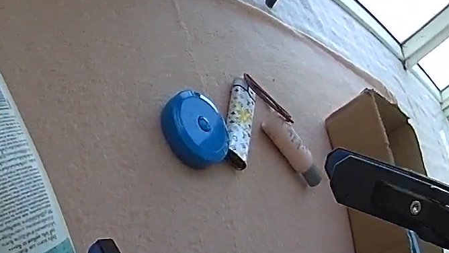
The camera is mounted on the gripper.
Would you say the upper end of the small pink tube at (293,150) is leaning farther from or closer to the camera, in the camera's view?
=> closer to the camera
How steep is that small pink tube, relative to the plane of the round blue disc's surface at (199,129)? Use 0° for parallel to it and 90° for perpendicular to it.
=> 1 degree
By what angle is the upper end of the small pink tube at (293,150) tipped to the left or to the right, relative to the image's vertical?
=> 38 degrees to the left
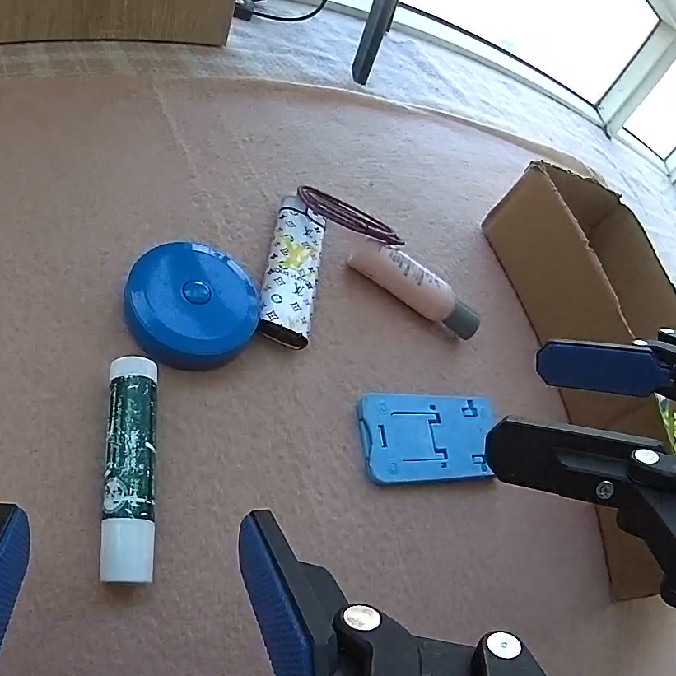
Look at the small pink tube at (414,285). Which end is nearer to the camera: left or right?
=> the left end
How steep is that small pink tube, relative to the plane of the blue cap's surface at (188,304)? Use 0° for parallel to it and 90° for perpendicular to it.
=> 2 degrees
